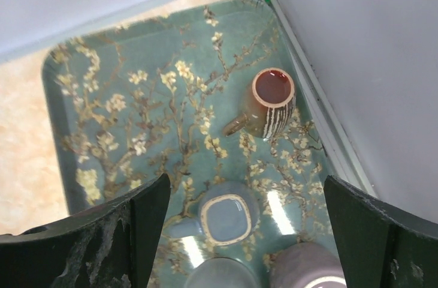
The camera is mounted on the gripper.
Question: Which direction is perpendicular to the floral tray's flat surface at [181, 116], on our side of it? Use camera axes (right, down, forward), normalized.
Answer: (-0.09, -0.16, -0.98)

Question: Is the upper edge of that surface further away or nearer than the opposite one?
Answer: further away

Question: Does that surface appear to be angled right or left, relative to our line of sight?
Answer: left

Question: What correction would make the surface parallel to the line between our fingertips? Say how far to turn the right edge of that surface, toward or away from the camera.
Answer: turn it toward the camera by 2 deg

